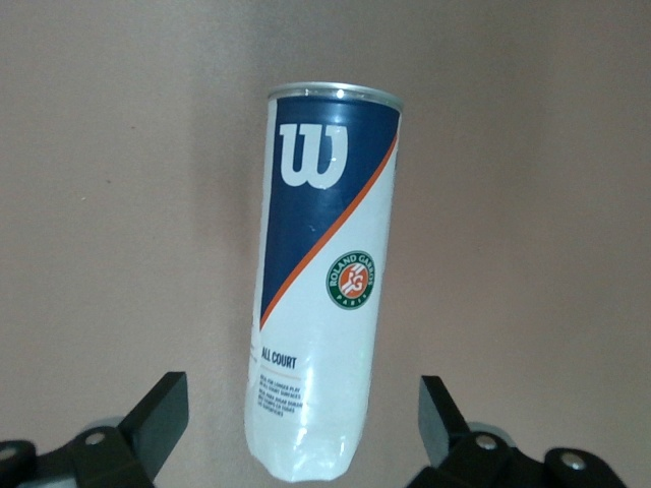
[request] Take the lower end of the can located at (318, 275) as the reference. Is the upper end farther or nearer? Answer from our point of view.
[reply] Nearer.
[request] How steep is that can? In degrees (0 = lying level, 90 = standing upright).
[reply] 1°.
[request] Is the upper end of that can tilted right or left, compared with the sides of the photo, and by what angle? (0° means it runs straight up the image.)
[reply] 5° right.
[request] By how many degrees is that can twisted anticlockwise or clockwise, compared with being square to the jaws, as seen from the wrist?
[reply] 6° clockwise.
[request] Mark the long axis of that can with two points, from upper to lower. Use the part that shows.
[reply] (334, 82) and (301, 482)
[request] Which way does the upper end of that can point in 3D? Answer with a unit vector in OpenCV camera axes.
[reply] x=0.08, y=-0.99, z=-0.13
